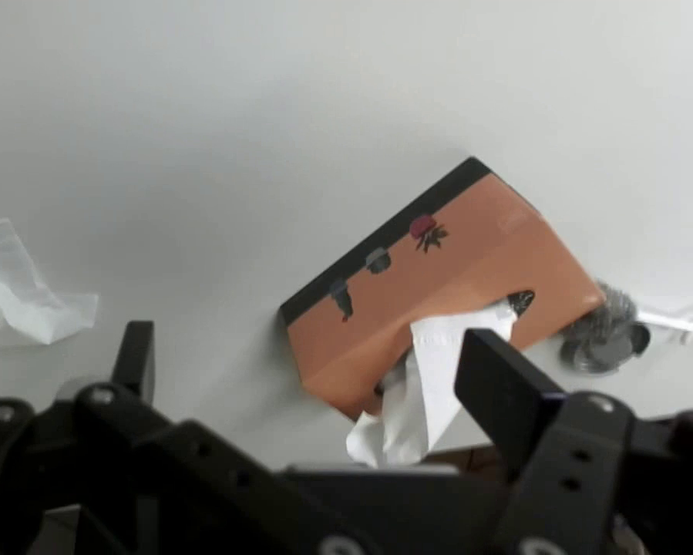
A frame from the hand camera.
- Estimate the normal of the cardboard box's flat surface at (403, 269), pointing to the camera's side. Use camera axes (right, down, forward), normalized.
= [-0.60, -0.56, -0.57]
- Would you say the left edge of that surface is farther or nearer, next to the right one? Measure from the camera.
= farther
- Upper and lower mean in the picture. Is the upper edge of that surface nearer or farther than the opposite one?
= farther
